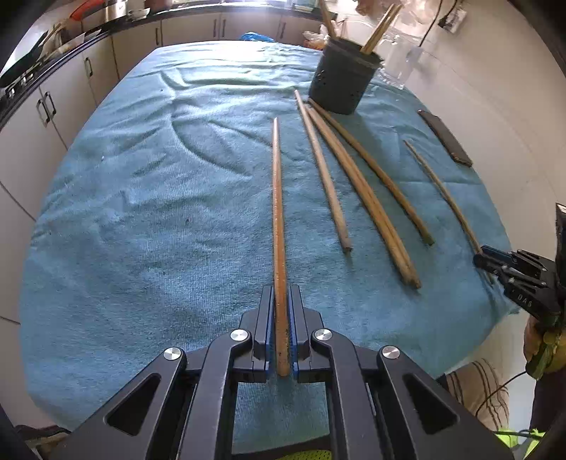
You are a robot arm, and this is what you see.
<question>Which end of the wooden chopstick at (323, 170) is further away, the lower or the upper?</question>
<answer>upper</answer>
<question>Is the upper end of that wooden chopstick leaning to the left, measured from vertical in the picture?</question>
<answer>yep</answer>
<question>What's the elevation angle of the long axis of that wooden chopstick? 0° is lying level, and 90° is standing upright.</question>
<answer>0 degrees</answer>
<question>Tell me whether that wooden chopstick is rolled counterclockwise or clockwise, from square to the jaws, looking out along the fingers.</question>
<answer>CCW</answer>
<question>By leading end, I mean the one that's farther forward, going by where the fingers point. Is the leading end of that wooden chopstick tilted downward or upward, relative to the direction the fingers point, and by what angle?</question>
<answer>48 degrees up</answer>
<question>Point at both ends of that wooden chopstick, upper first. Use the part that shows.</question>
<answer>(294, 90) and (346, 252)</answer>
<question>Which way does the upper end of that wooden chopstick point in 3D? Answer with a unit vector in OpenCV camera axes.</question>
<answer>(-0.12, -0.88, 0.46)</answer>
